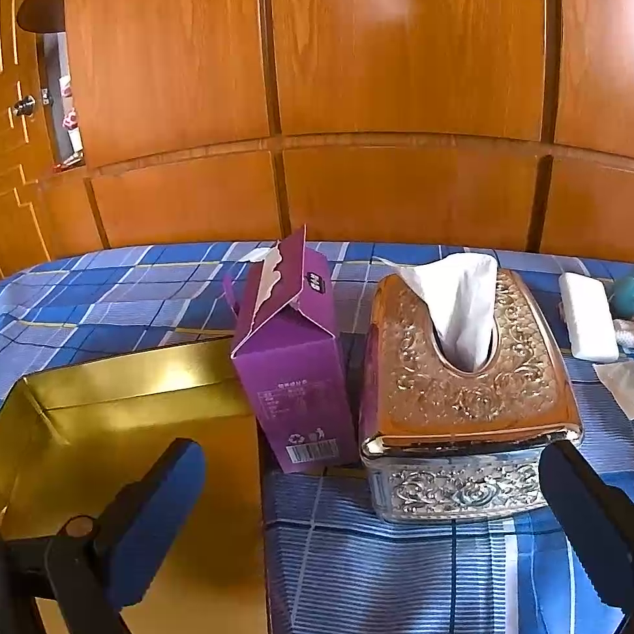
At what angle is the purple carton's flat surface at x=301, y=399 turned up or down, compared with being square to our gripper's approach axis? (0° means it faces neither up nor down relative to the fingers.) 19° down
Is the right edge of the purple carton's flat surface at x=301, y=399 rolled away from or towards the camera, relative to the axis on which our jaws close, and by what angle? 10° away
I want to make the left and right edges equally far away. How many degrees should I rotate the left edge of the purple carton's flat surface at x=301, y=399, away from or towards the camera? Turn it 4° away from the camera
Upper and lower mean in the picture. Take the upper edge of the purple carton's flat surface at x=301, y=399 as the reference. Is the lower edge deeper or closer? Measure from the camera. Deeper
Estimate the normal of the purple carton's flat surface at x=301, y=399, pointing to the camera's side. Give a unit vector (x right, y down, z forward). (0.07, 0.54, -0.84)
